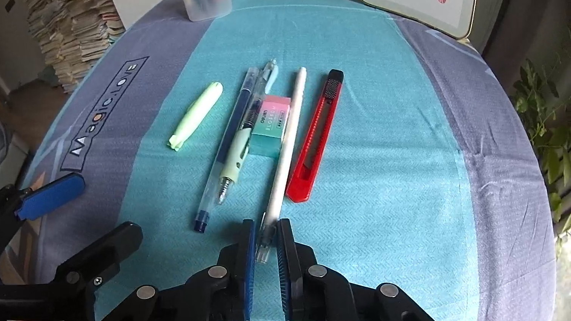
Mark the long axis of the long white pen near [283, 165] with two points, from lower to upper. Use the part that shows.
[260, 262] and [303, 67]
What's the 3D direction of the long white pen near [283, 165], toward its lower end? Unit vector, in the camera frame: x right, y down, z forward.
(-0.18, 0.85, -0.50)
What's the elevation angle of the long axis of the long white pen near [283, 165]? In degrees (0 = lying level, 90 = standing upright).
0°.
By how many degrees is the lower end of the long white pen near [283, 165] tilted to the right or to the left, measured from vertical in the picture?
Left by 12°.
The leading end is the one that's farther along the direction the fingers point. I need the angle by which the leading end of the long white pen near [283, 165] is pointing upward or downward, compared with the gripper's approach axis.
Up by 47°.
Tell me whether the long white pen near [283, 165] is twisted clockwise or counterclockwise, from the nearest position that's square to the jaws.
CW.
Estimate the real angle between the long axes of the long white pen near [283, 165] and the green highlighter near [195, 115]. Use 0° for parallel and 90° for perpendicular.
11°.
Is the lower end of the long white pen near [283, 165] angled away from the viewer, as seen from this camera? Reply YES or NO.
NO
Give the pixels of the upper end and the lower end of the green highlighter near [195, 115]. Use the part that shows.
[219, 82] and [171, 148]
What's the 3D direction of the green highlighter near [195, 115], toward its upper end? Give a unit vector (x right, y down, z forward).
(0.36, -0.81, 0.47)
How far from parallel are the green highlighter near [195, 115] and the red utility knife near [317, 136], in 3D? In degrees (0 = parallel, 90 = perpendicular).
3°.
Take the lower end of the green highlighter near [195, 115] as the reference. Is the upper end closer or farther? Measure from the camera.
Farther.
